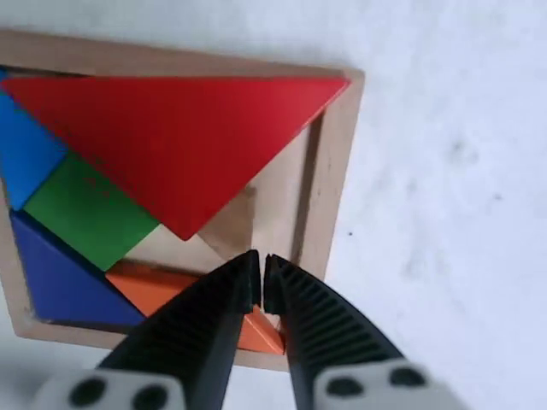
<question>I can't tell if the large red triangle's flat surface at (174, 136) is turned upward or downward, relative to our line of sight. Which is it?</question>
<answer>down</answer>
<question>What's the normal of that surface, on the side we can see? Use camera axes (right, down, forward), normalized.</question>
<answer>[-0.06, 0.40, -0.91]</answer>
